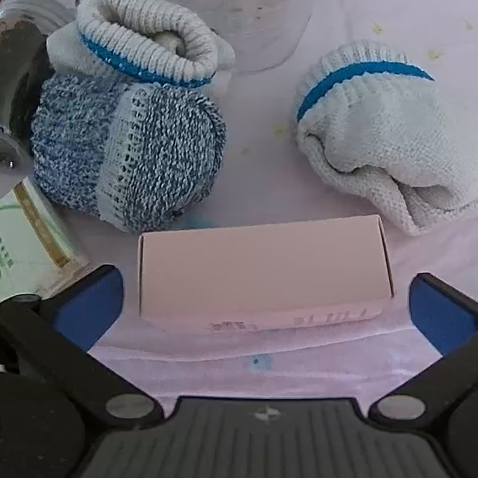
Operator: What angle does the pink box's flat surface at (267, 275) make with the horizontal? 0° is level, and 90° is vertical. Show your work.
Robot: Normal (right, down, forward): x=-0.08, y=-0.31, z=-0.95
Up: x=-0.09, y=-0.32, z=-0.94
Result: 1°
